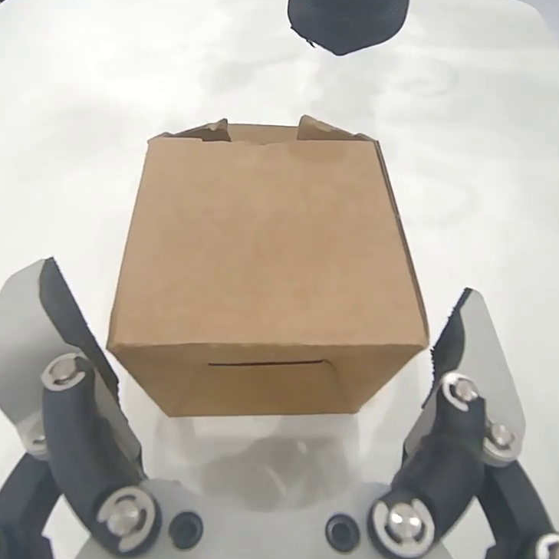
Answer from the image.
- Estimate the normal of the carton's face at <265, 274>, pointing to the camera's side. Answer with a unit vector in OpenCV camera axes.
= x=0.07, y=-0.37, z=-0.93
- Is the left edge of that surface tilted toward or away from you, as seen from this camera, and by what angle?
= toward me by 2 deg
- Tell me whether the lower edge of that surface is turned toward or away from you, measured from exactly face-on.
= toward me
